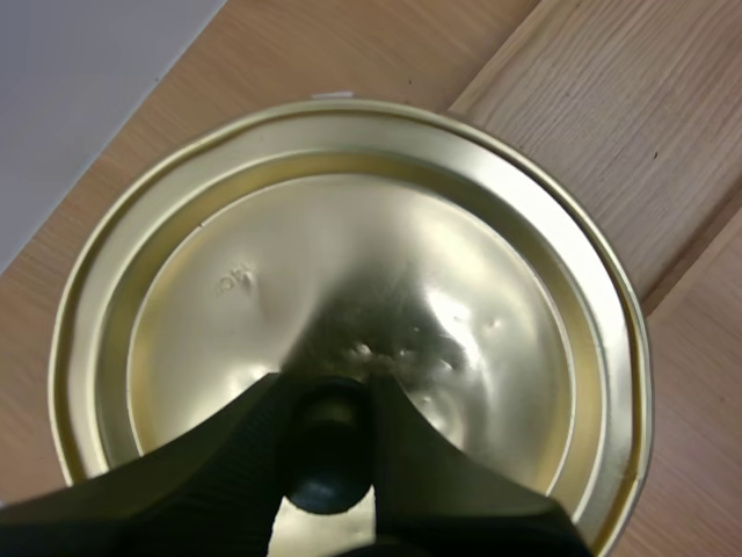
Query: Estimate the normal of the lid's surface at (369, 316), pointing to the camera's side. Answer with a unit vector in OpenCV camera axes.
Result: x=-0.02, y=0.11, z=-0.99
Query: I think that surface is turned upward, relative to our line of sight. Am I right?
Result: No.
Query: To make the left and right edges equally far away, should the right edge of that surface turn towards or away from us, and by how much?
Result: Turn it 1° away from us.
